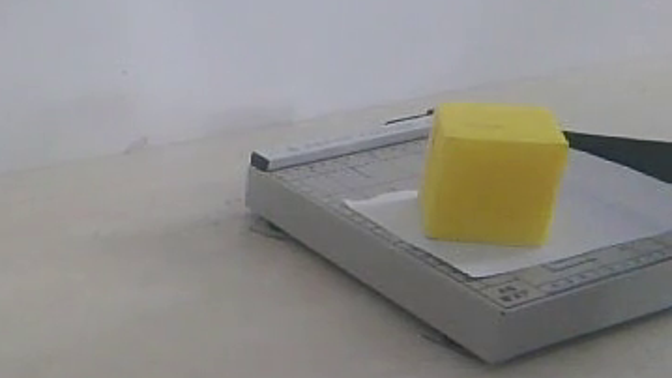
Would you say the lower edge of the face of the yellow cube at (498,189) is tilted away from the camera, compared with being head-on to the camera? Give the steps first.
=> Normal (right, down, forward): x=0.01, y=0.38, z=-0.92
Result: yes
